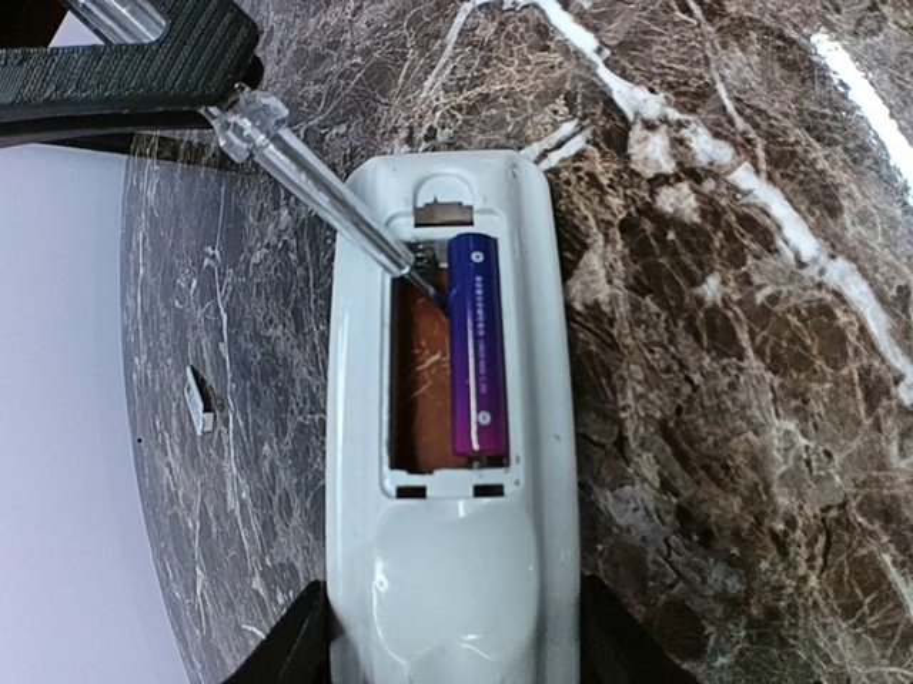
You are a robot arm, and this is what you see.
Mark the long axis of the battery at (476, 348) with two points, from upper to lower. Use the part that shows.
(471, 233) and (479, 463)
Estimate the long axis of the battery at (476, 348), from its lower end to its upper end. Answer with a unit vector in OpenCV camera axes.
[-0.02, -0.96, 0.27]
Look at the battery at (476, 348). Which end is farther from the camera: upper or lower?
the upper end
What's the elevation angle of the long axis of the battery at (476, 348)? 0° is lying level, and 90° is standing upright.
10°
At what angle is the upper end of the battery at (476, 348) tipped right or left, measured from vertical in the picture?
2° left
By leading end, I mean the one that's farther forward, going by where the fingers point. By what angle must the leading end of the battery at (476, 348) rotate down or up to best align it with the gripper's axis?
turn it 51° down
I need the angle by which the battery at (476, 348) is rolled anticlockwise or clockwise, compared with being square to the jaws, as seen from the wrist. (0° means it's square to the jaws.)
0°
